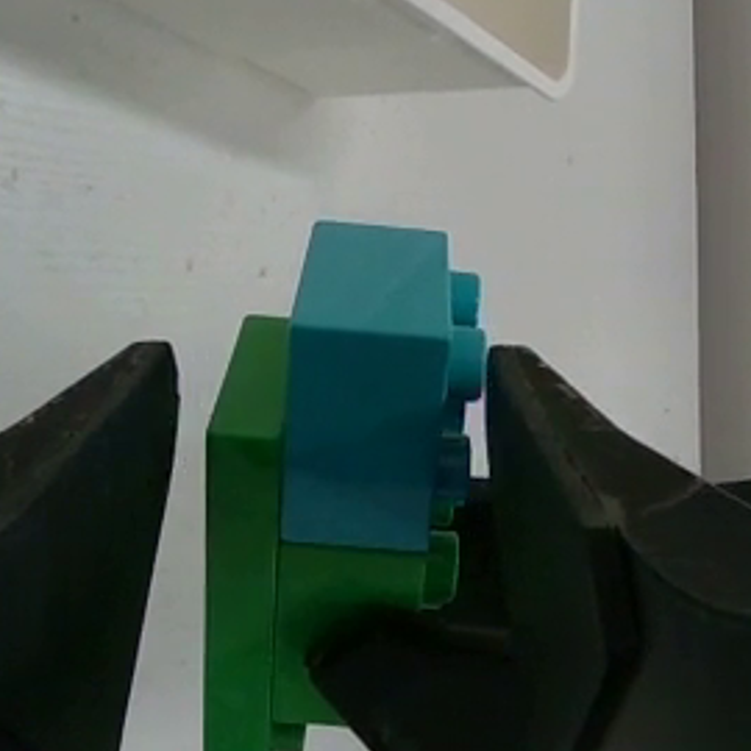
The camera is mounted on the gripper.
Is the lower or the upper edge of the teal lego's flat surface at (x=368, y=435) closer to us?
Upper
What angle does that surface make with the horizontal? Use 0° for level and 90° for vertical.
60 degrees
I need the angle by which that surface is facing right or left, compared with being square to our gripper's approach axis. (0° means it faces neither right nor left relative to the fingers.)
3 degrees left
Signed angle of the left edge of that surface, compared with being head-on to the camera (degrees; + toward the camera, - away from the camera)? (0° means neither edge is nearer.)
-4
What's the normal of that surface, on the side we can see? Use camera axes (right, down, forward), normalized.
x=-0.06, y=0.47, z=-0.88
